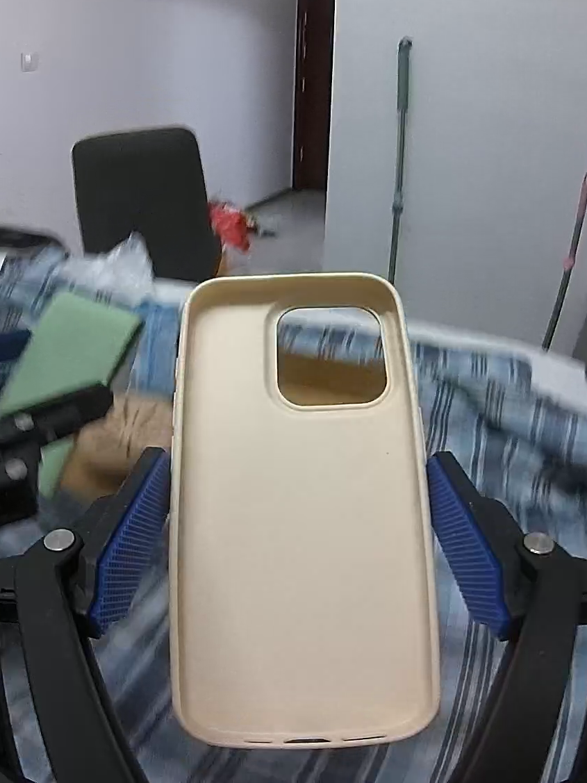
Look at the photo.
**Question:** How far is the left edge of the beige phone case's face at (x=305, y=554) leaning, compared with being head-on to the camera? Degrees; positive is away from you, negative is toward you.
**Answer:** 0

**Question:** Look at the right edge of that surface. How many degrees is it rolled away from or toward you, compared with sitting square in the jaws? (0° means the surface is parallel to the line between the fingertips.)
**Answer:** Toward me by 2°.

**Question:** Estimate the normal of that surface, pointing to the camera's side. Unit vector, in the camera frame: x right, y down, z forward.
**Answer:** [-0.03, -0.45, -0.89]

